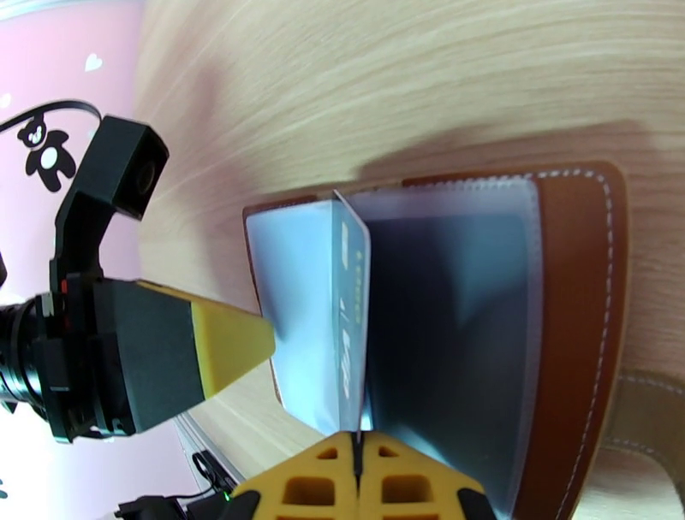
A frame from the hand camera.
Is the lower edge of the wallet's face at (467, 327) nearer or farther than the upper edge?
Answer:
Farther.
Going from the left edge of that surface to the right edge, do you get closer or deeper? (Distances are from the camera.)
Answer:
Closer.
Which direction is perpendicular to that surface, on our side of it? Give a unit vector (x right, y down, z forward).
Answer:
[-0.74, 0.09, -0.66]
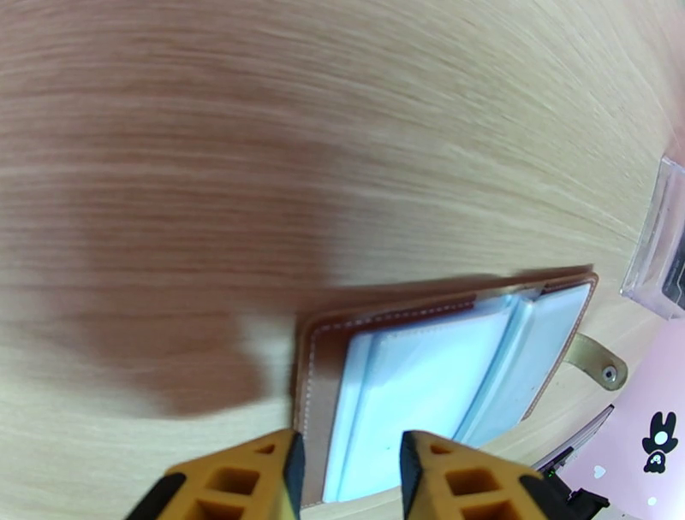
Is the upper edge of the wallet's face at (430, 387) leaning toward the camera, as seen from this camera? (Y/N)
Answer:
Y
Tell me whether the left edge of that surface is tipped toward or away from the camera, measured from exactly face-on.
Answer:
Toward.
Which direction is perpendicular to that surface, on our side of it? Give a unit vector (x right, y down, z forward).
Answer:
[0.37, 0.40, -0.84]
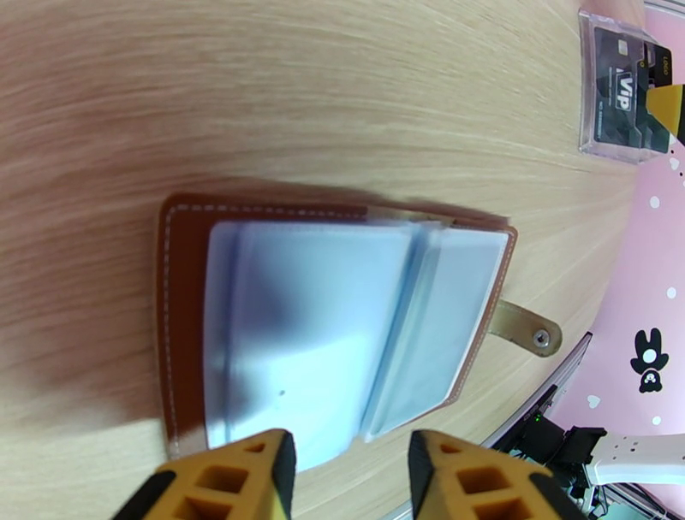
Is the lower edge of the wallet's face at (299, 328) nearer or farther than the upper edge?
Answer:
Farther.
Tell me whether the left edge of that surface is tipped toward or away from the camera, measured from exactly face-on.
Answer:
Toward.
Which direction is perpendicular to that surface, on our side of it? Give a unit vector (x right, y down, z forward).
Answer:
[0.55, 0.36, -0.76]
